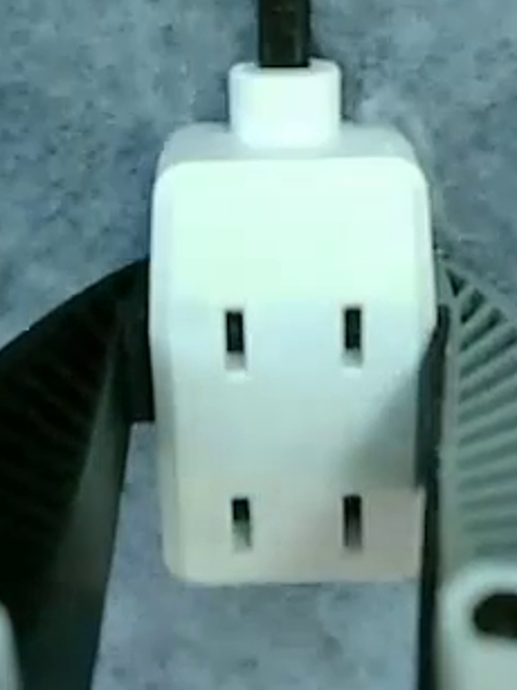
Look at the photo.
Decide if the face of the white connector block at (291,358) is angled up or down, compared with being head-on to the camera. down
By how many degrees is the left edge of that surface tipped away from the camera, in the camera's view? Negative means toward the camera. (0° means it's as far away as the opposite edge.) -3
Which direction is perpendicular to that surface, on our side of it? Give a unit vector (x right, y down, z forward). (0.01, 0.43, -0.90)
